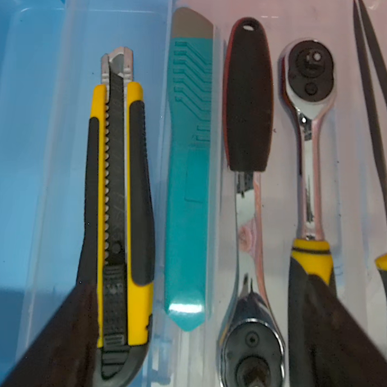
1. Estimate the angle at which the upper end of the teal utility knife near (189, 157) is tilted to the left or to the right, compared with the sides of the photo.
2° right.
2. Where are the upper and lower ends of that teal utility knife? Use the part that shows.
(194, 8) and (184, 330)
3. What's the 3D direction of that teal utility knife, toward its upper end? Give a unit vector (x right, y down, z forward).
[0.03, -1.00, -0.04]
